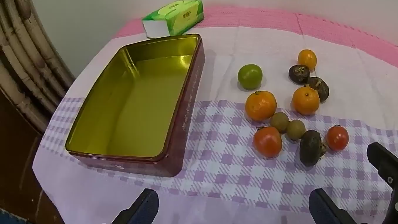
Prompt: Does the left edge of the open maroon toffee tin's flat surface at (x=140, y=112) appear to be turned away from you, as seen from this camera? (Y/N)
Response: Y

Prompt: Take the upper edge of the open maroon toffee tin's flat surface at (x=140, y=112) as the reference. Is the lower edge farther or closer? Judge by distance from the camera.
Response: closer

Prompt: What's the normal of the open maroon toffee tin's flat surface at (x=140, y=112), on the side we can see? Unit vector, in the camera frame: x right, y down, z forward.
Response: (-0.18, -0.60, -0.78)

